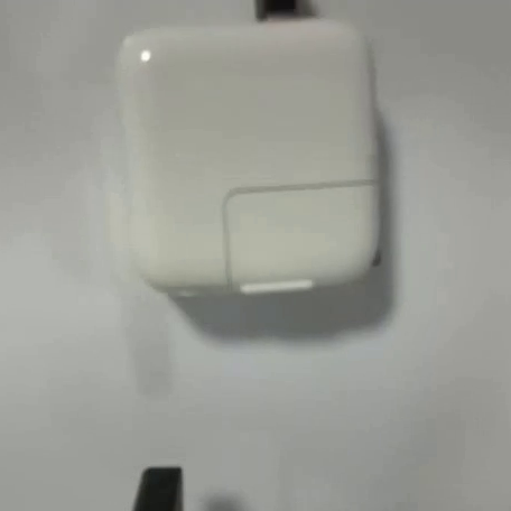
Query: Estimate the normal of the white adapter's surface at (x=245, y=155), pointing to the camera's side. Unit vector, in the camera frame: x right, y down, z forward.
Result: x=0.11, y=0.11, z=-0.99
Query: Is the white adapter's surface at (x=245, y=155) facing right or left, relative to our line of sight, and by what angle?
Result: 6 degrees right.
